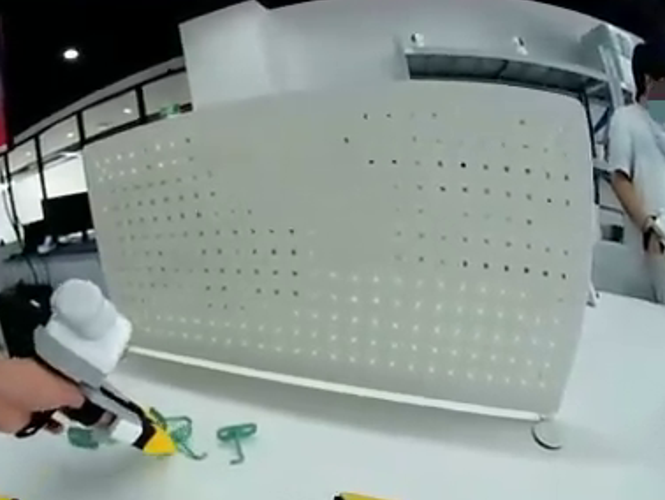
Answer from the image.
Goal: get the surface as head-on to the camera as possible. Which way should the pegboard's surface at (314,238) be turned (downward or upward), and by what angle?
turn it up by 9°
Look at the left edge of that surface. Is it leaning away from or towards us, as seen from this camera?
away
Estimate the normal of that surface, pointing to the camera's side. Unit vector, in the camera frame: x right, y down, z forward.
x=-0.23, y=0.18, z=-0.95
